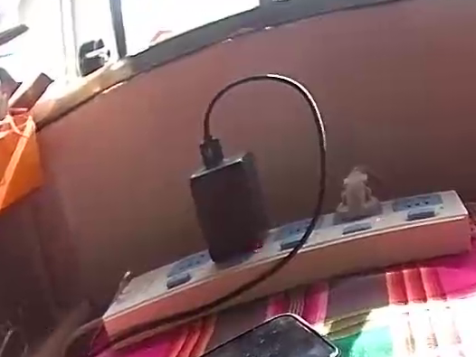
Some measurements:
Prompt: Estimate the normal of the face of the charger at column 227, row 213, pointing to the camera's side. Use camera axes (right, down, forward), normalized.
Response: x=-0.06, y=0.18, z=-0.98

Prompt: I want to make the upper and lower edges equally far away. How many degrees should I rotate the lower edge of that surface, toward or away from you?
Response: Turn it toward me by 14 degrees

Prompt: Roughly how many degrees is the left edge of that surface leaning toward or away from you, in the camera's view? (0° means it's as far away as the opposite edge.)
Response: Away by 4 degrees

